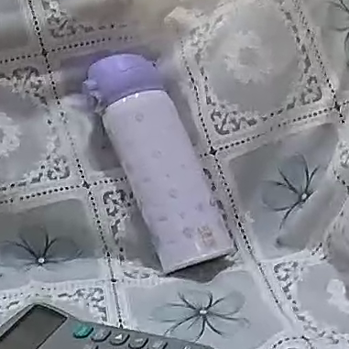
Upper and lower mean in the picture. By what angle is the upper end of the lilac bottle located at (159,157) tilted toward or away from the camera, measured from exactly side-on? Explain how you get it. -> Ends: upper (114,53); lower (198,263)
Axis, lower to upper (right, down, forward): (-0.32, -0.93, 0.19)
Result: 13° away.
